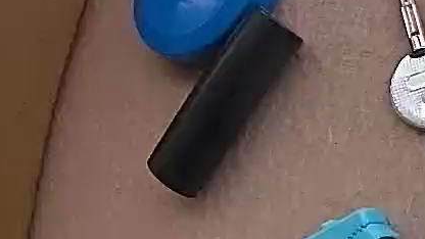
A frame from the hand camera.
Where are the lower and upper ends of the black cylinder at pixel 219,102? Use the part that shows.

168,188 and 275,19

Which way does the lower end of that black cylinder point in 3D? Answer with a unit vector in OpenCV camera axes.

[-0.53, 0.81, 0.24]

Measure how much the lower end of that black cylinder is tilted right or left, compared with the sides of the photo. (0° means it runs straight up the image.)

left by 32 degrees

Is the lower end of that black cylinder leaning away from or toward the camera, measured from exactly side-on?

away from the camera

